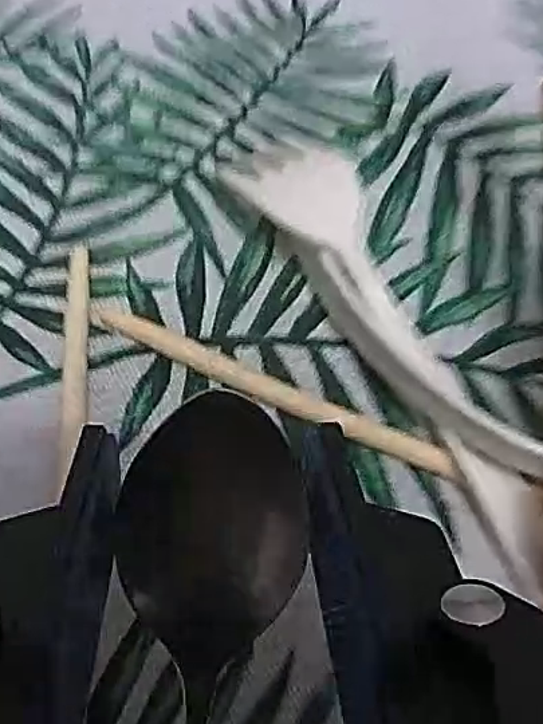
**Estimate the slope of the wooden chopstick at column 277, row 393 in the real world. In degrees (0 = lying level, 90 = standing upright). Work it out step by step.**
Ends: right column 461, row 471; left column 95, row 310
Axis, left to right (right, down, forward): x=0.91, y=0.41, z=-0.01
Up: x=0.17, y=-0.45, z=-0.88
Result: 1°

